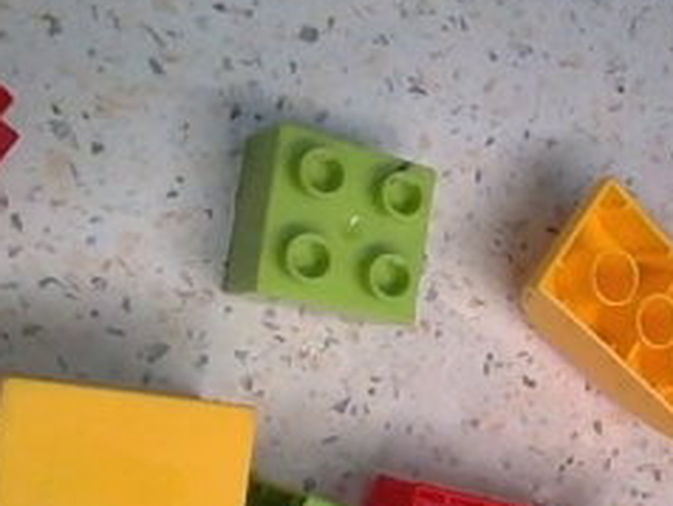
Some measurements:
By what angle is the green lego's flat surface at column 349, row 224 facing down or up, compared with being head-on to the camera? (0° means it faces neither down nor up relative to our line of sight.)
Up by 7 degrees
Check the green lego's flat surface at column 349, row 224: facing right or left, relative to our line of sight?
Right
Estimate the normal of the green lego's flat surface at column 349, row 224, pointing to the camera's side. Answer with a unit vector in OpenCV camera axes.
[0.35, -0.09, -0.93]
